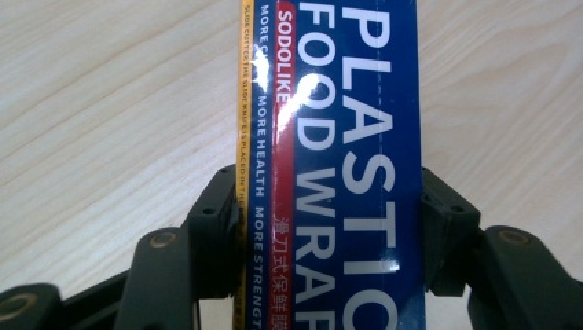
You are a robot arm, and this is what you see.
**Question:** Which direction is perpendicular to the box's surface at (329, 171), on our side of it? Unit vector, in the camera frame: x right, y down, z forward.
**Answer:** (0.10, -0.14, -0.99)

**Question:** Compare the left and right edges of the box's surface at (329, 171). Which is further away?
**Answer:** the right edge

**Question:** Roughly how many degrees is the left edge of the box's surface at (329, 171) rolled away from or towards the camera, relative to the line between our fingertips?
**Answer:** 6° towards the camera

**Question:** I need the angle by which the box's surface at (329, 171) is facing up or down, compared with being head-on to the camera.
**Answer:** 7° up

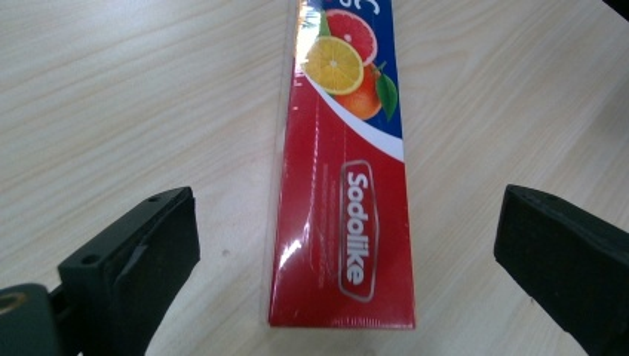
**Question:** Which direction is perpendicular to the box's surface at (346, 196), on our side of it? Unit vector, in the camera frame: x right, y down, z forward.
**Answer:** (0.17, -0.30, -0.94)

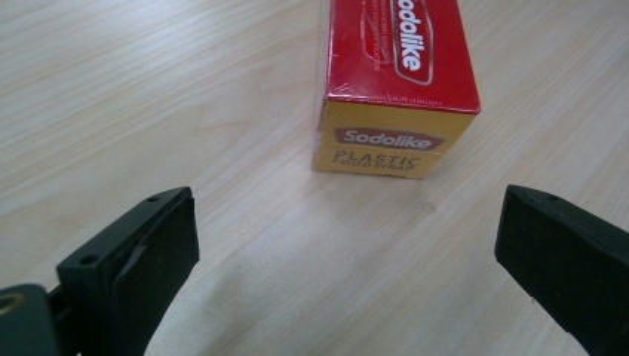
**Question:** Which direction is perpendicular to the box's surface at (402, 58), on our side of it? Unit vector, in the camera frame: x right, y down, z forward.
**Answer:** (0.07, -0.39, -0.92)

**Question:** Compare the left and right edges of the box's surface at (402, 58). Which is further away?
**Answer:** the right edge

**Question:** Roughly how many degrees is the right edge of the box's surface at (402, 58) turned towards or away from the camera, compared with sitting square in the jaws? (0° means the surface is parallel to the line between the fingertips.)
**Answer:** 4° away from the camera

